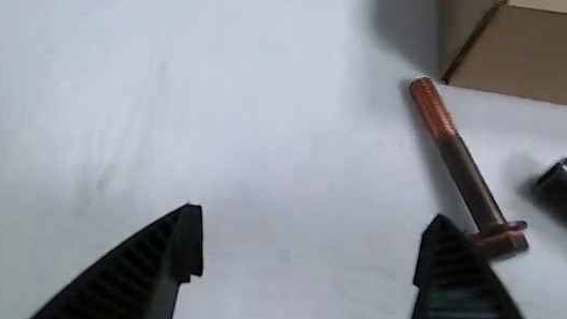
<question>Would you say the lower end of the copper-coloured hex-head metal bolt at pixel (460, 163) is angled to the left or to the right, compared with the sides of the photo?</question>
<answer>right</answer>
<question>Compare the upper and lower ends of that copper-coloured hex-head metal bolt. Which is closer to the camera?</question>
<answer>lower</answer>
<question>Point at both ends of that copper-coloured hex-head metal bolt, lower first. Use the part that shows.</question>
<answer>(508, 256) and (417, 78)</answer>
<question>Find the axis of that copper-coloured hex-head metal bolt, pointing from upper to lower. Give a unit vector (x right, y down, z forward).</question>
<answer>(0.26, 0.86, -0.43)</answer>
